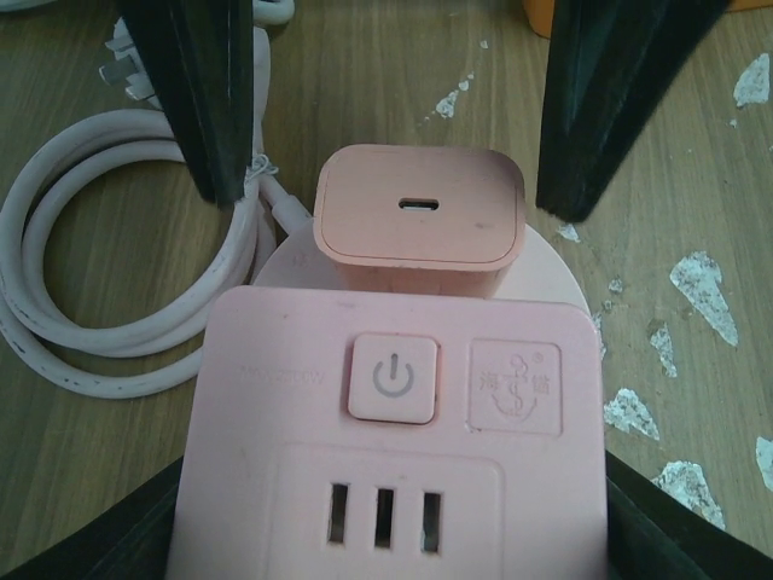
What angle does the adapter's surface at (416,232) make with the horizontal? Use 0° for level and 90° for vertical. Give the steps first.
Normal (right, down, forward): x=-0.05, y=-0.27, z=-0.96
Up: x=-0.02, y=-0.31, z=-0.95
Result: 3°
